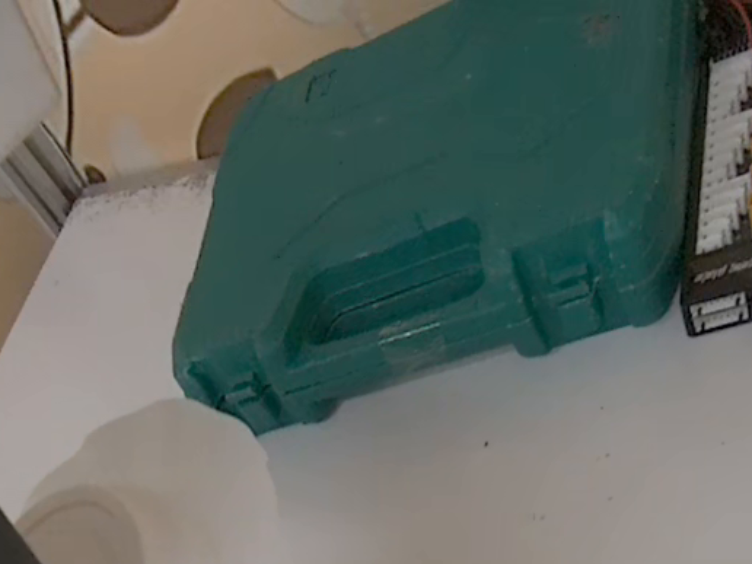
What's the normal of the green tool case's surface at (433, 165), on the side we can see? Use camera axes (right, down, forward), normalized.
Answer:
(-0.45, -0.69, -0.57)
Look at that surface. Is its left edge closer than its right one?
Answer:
no
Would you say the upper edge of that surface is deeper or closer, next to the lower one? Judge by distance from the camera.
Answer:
deeper
